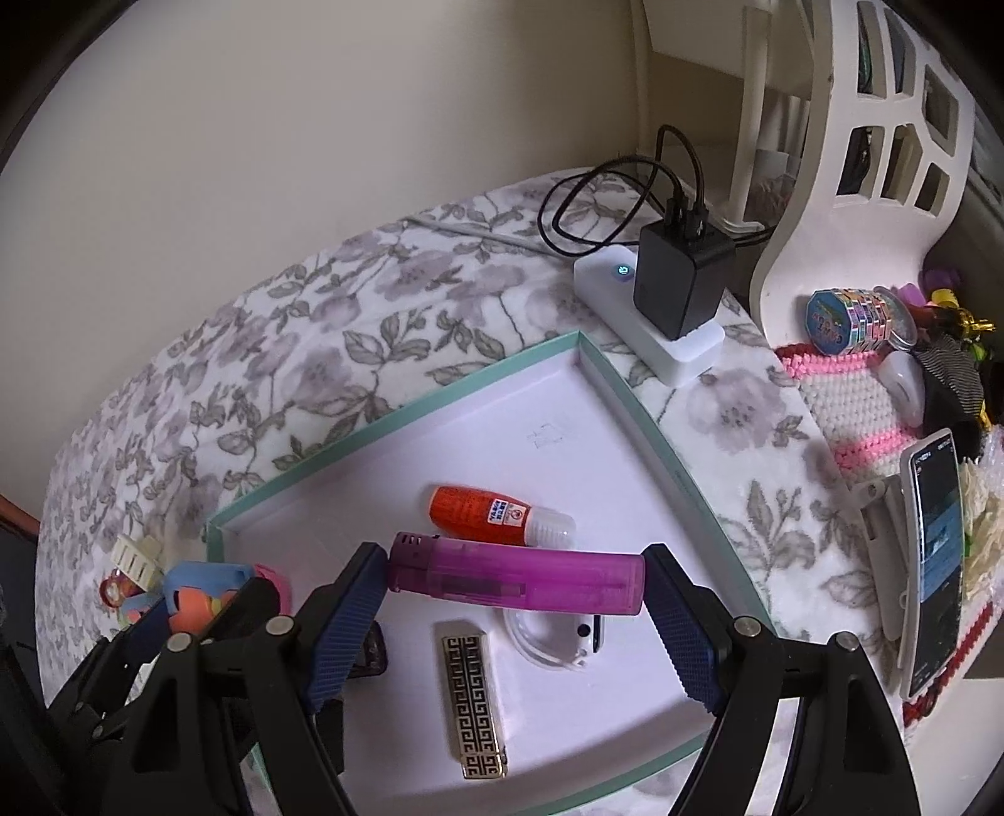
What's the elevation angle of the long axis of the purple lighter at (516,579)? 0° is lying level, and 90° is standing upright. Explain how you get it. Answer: Ends: right (644,589); left (389,559)
Axis, left to right (right, down, forward): (0.98, 0.06, -0.17)
Up: (-0.17, -0.51, -0.84)
Result: 3 degrees
